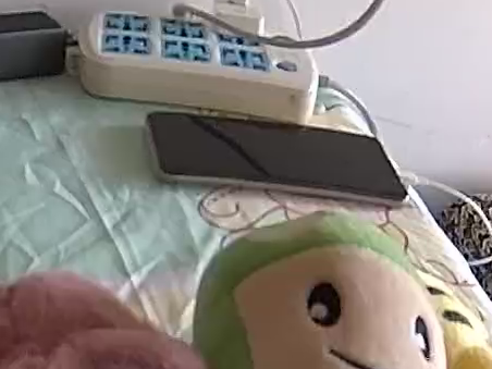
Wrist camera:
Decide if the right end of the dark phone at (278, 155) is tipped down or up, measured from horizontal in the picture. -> down
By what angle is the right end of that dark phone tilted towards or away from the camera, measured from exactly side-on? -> 8° away from the camera
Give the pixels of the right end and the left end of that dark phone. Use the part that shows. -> (408, 178) and (146, 141)
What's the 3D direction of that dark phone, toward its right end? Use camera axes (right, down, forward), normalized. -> [0.99, 0.09, 0.10]
